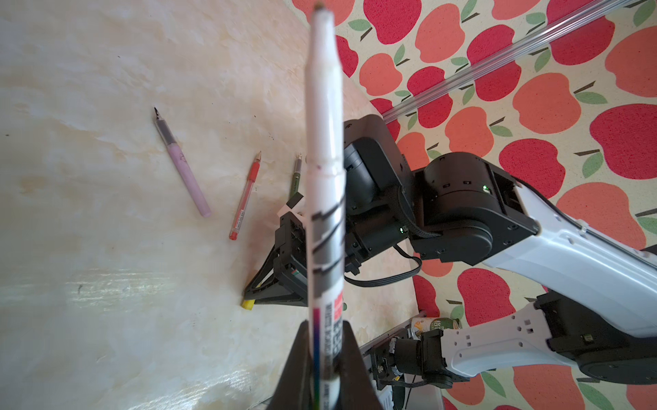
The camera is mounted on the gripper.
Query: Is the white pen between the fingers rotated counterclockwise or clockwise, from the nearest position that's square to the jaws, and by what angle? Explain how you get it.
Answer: Ends: upper (317,3); lower (331,409)
Axis, lower to upper (right, down, forward): (-0.03, -0.97, -0.25)
Fingers: (-0.03, -0.46, 0.88)
Result: counterclockwise by 2°
